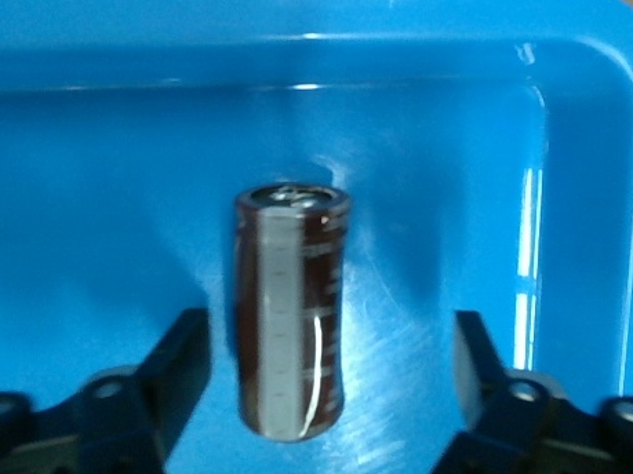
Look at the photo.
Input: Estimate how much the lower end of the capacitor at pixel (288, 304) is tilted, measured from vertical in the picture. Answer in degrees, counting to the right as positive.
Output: 0
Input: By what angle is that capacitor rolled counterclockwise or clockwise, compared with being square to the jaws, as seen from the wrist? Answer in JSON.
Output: {"direction": "CW", "degrees": 3}
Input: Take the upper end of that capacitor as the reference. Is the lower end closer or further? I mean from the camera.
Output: further
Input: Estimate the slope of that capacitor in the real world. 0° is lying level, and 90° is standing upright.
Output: 1°
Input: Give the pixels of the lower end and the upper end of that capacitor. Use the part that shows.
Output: (289, 442) and (288, 182)
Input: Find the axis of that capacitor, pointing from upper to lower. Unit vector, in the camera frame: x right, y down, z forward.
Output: (0.00, 0.94, 0.33)
